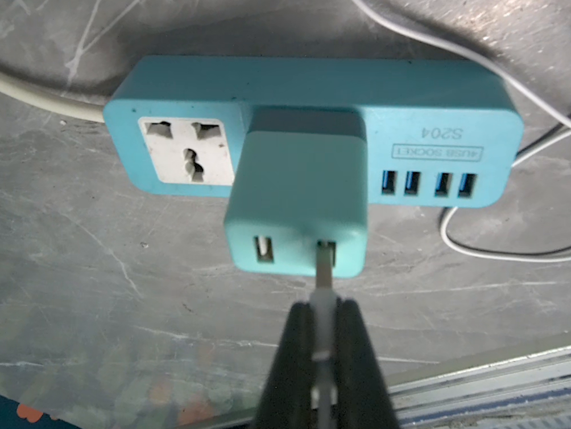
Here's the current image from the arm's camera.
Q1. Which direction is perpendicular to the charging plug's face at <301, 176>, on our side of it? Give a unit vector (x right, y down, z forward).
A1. x=-0.07, y=-0.54, z=-0.84

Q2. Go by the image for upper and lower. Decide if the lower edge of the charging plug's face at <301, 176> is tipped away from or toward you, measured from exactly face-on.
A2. toward me

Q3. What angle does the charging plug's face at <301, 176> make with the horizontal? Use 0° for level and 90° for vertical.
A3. 83°

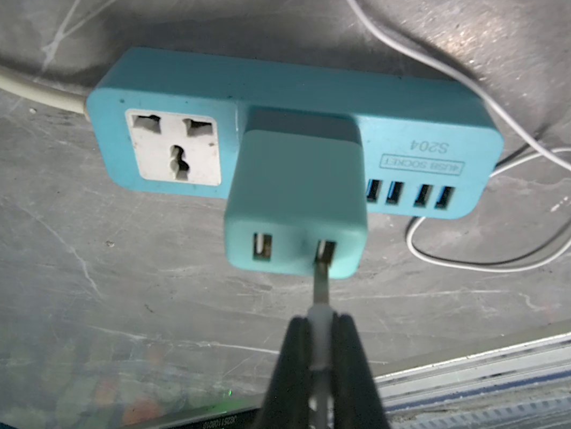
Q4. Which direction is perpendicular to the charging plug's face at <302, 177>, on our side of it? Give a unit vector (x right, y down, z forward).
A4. x=0.06, y=-0.57, z=-0.82

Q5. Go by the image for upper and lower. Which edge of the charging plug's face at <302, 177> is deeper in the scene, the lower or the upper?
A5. the upper edge

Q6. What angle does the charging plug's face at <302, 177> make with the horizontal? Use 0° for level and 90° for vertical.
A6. 83°

